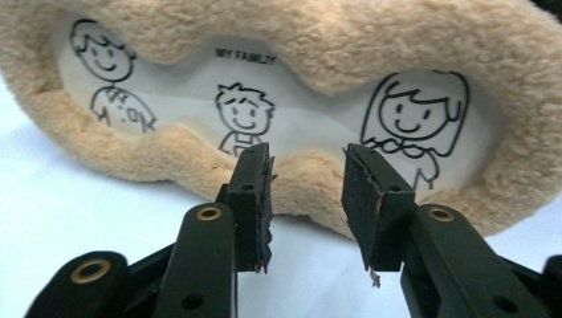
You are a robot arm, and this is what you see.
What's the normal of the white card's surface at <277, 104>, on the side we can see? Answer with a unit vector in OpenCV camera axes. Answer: [-0.26, 0.51, -0.82]
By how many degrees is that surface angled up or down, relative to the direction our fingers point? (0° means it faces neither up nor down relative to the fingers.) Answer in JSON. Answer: {"direction": "down", "degrees": 14}
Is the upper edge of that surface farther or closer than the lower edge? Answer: Closer
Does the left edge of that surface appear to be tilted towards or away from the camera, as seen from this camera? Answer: Away
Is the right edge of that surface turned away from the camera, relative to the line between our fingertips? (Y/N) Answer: N
